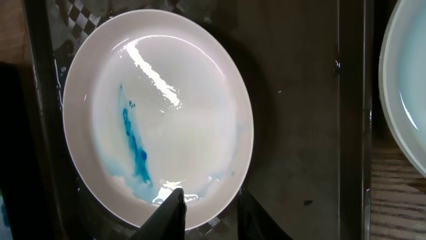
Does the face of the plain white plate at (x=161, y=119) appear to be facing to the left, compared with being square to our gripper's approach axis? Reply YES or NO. YES
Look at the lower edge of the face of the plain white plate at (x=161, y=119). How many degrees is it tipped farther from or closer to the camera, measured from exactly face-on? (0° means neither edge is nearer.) 9° farther
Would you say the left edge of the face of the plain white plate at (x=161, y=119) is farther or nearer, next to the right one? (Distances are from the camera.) farther
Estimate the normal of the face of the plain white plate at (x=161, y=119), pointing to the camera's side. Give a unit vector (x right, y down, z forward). [-0.32, 0.14, -0.94]
